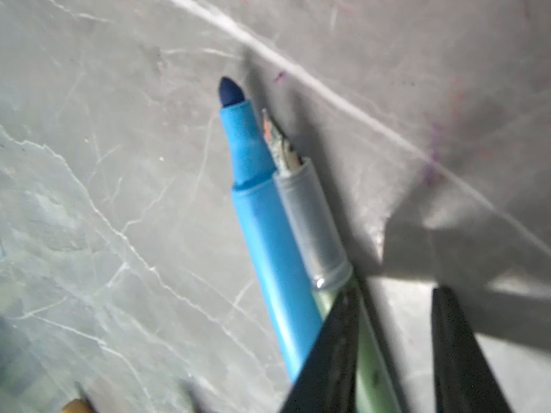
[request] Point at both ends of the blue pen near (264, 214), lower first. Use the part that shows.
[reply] (309, 371) and (225, 76)
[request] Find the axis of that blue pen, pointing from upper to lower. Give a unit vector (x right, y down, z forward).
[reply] x=0.31, y=0.92, z=0.23
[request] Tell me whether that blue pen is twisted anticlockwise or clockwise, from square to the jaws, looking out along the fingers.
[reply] anticlockwise
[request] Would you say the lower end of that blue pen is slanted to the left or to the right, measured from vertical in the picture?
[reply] right
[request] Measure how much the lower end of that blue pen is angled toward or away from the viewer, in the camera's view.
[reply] 15° away
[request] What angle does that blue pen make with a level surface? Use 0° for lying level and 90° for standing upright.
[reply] 6°
